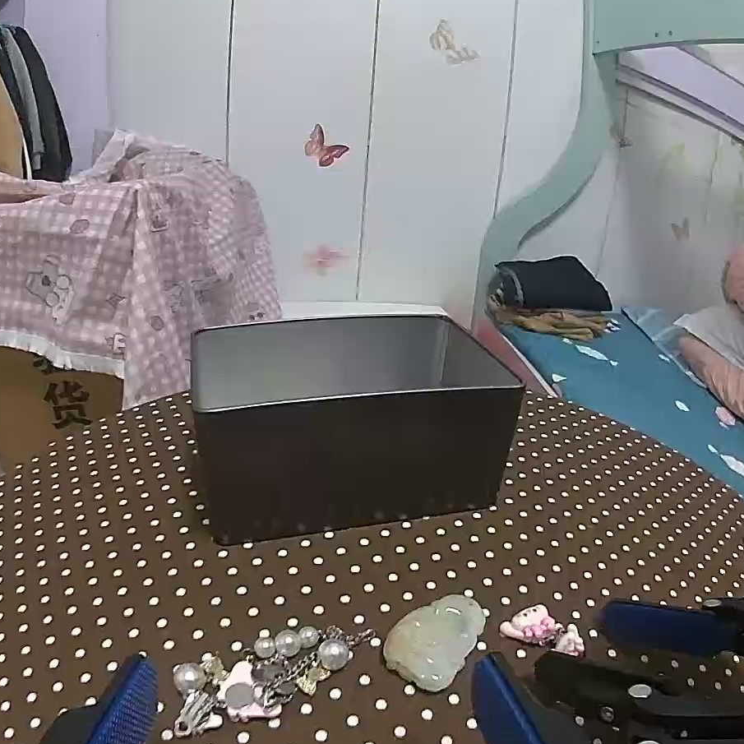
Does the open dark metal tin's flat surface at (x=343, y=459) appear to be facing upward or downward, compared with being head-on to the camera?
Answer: down
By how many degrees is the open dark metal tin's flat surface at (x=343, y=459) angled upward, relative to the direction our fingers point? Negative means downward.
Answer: -27
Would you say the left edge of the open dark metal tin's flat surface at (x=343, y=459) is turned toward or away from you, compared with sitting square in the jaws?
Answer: toward
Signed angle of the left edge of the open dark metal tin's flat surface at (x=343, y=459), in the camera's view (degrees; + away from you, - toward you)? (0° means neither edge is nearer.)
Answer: -18
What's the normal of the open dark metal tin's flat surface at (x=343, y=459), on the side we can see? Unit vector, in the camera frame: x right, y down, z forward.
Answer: x=0.30, y=0.42, z=-0.86
